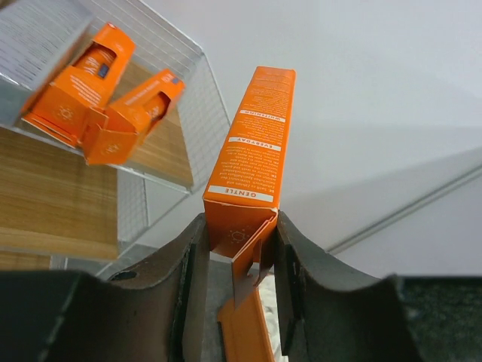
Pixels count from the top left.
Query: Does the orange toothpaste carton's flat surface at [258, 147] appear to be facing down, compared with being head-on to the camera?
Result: No.
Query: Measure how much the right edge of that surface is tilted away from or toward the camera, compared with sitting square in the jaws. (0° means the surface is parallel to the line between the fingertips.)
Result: 5° away.
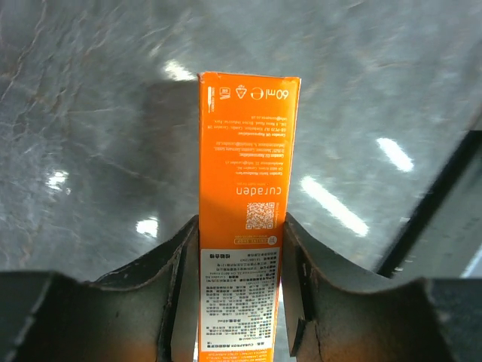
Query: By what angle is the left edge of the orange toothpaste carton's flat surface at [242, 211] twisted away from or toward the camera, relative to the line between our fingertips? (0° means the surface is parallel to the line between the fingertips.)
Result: 8° toward.
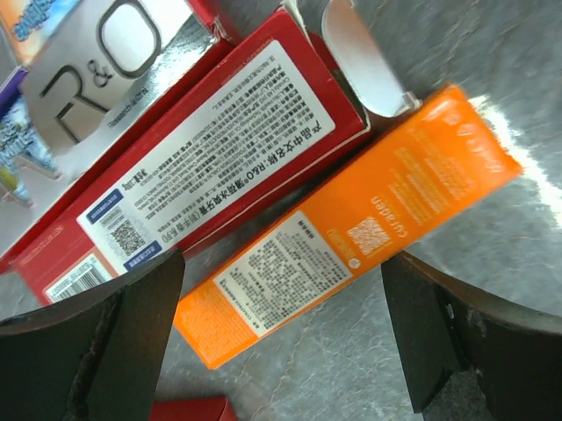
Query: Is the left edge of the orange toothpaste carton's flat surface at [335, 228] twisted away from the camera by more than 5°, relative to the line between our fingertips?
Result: Yes.
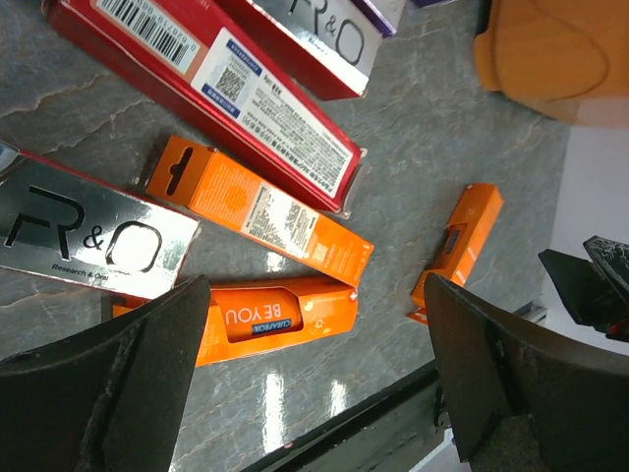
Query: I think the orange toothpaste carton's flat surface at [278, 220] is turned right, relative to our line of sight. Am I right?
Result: Yes.
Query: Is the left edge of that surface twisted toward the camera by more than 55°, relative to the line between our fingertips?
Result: No.
